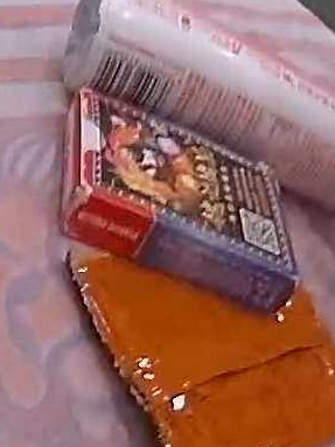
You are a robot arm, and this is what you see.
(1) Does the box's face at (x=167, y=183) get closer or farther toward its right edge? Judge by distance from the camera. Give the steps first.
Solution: Normal (right, down, forward): [0.49, -0.67, -0.56]
Result: farther
